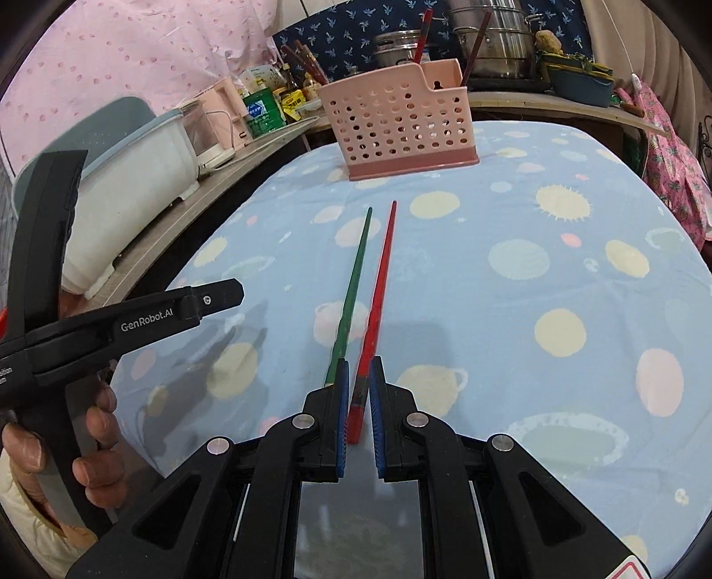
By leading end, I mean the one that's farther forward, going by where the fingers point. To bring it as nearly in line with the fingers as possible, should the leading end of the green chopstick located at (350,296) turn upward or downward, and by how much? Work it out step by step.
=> Ends: upper (371,207); lower (331,385)
Axis, lower to upper (right, down, forward): (0.15, -0.72, 0.68)
Fingers: (0.00, -0.22, 0.98)
Result: Turn it 34° down
